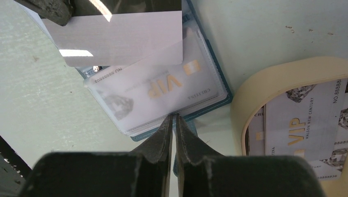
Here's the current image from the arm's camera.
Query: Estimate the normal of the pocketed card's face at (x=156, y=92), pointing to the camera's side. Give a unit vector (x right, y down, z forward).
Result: (-0.01, 0.44, -0.90)
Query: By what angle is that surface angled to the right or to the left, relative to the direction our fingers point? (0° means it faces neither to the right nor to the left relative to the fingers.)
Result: 0 deg
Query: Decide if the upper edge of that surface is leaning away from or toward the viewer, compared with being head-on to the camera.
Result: toward
